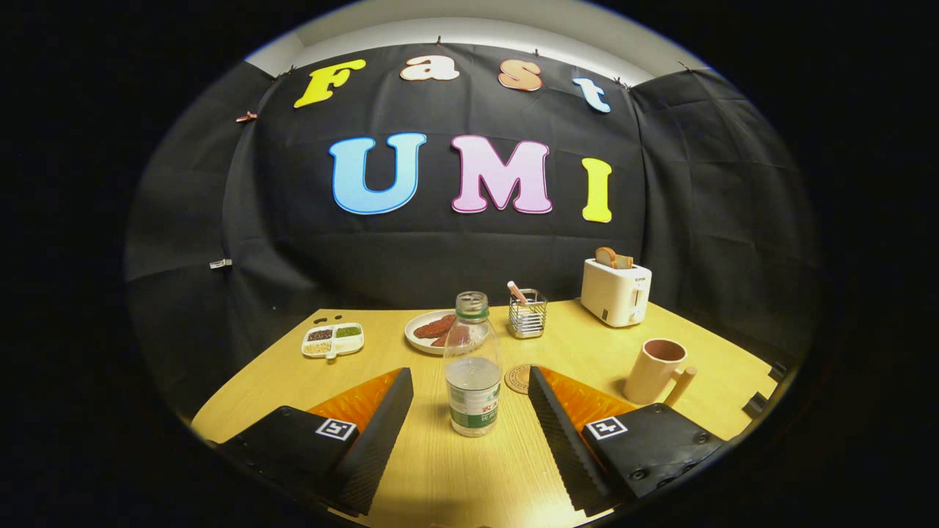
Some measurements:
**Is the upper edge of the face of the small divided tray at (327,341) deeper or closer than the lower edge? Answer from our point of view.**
Deeper

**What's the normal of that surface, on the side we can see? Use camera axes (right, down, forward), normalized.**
[0.04, -0.99, -0.16]

